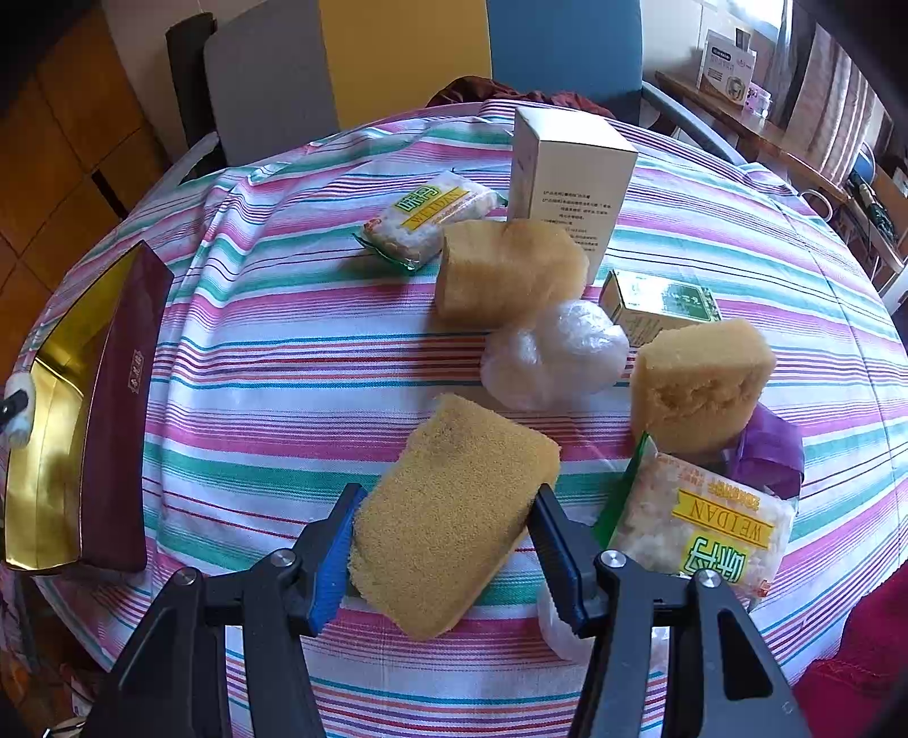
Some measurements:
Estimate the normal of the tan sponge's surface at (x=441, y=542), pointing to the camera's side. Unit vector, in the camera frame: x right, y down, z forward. x=-0.01, y=-0.52, z=-0.86
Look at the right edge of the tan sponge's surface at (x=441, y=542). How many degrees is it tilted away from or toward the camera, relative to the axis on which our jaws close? toward by 2 degrees
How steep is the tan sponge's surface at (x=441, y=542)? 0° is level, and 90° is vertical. 2 degrees
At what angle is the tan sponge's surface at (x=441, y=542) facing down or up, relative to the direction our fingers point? up by 41 degrees
